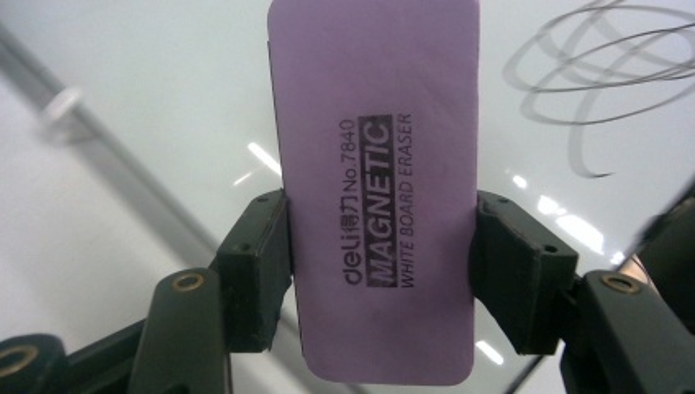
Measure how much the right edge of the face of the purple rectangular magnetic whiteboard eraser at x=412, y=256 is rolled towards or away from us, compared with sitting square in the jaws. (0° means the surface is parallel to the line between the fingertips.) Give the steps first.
Normal (right, down, forward): x=-0.11, y=0.21, z=-0.97
Line between the fingertips: x=1.00, y=0.01, z=0.01
Result: towards us by 6 degrees
